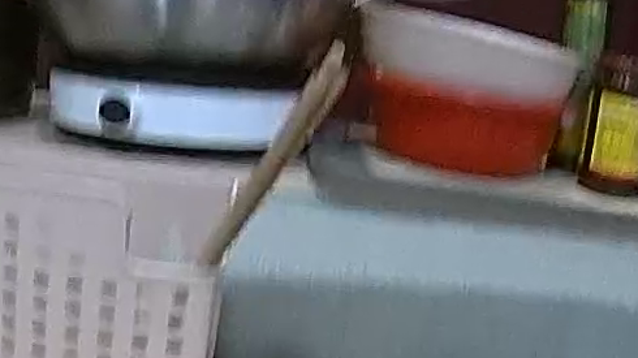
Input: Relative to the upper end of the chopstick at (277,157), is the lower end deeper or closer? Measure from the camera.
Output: deeper
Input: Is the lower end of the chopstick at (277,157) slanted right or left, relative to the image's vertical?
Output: left
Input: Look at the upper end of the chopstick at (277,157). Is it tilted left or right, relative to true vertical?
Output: right
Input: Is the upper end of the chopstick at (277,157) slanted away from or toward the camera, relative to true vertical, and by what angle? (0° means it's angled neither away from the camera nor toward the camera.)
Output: 24 deg toward
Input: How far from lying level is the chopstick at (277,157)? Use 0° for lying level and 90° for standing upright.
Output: 56 deg
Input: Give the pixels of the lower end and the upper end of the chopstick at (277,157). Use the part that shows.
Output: (201,265) and (352,48)
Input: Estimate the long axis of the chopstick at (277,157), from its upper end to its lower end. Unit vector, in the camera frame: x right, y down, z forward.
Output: (-0.53, 0.70, 0.48)
